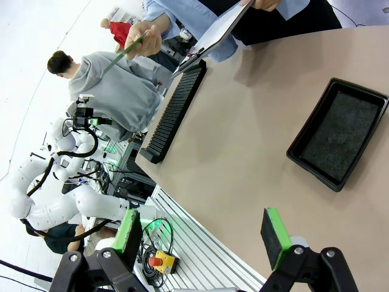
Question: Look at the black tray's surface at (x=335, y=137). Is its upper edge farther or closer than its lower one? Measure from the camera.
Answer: farther

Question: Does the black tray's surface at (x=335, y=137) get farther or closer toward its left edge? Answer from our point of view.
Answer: farther

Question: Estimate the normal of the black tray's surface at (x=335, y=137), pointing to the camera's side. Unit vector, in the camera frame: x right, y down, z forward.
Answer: (-0.77, -0.39, -0.50)

